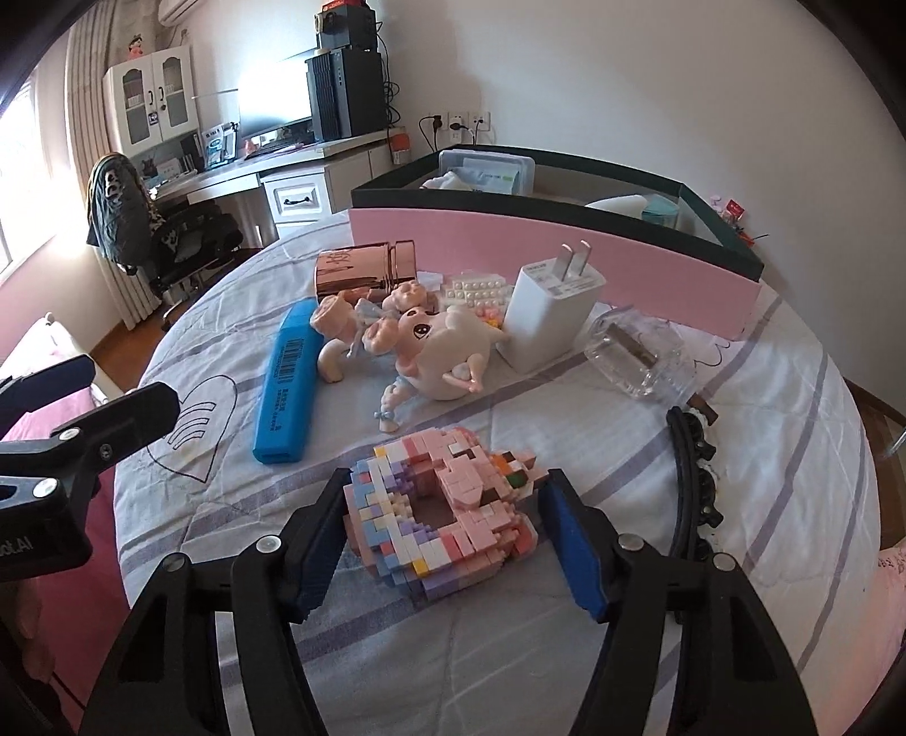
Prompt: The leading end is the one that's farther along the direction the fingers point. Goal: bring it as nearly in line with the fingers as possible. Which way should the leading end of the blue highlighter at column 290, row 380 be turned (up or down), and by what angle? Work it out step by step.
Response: Ends: upper column 307, row 296; lower column 279, row 466
Axis, lower to upper (right, down, forward): (-0.18, -0.72, 0.67)
Fingers: (-0.02, -0.20, 0.98)
Result: turn it 35 degrees down

